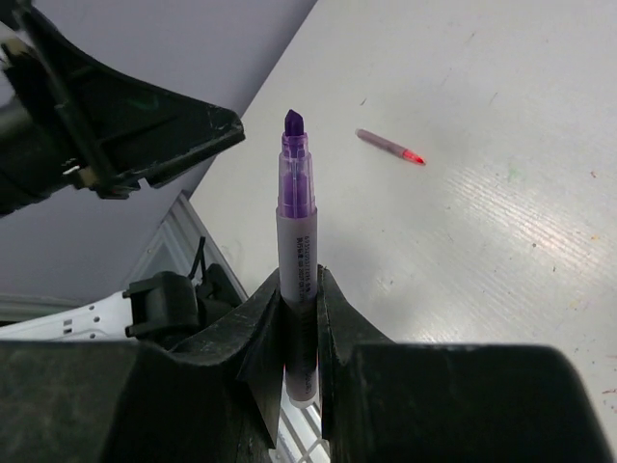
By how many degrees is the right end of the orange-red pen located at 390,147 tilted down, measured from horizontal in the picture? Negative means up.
24
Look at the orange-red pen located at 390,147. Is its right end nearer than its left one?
Yep.
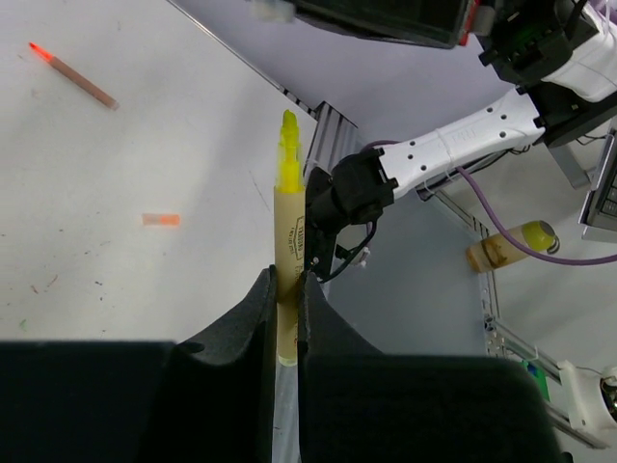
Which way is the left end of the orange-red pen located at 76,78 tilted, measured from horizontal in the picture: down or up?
Up.
